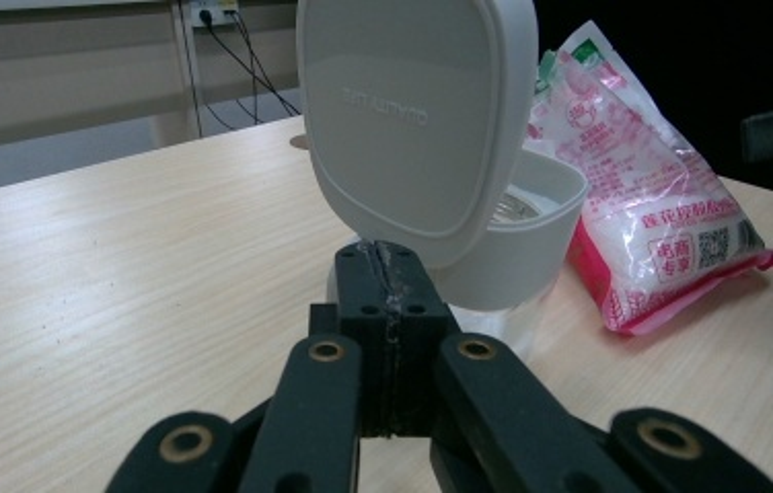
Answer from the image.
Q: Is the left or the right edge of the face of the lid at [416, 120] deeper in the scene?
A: The left edge
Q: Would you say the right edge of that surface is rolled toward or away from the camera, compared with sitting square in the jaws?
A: Toward the camera
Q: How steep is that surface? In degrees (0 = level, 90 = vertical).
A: 90 degrees
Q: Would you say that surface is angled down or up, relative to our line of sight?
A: Down
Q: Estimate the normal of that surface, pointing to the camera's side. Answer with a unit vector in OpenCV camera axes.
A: x=-0.69, y=0.36, z=-0.63
